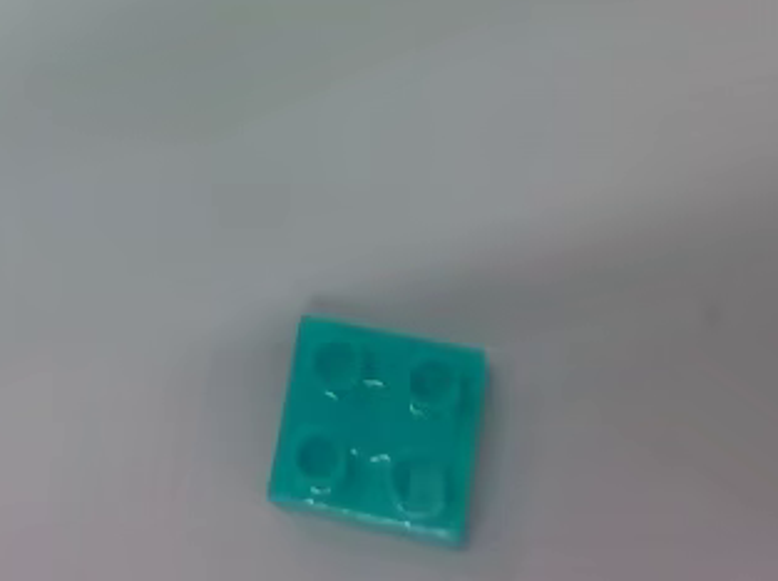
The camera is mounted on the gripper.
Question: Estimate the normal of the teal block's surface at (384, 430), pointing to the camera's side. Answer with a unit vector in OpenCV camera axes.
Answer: x=-0.06, y=-0.32, z=-0.95

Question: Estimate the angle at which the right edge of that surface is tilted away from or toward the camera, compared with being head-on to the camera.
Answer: 4° toward

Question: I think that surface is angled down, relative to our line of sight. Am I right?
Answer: no

